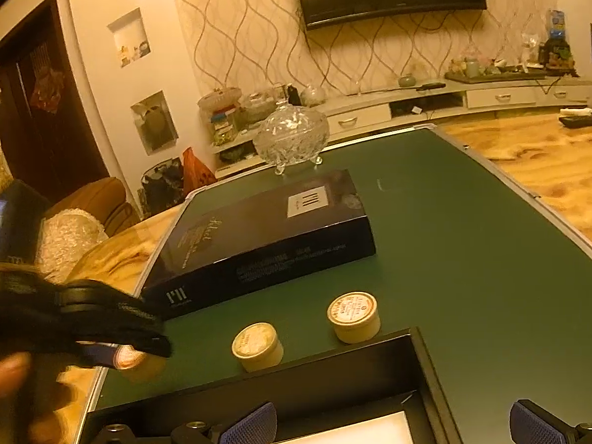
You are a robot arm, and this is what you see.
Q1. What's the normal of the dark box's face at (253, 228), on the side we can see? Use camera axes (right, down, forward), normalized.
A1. (-0.30, -0.86, -0.42)

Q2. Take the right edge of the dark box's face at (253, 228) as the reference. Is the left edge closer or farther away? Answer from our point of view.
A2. farther away

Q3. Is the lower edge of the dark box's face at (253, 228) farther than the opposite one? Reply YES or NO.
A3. NO

